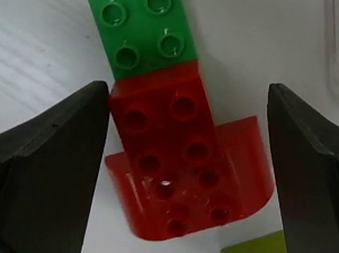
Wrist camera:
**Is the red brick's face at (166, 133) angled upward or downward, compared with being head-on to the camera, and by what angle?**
29° down

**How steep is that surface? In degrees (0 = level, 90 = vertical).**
3°

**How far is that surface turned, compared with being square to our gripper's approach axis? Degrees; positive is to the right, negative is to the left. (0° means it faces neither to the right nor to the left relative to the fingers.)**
5

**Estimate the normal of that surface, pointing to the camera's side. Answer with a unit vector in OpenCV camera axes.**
x=0.00, y=0.47, z=-0.88

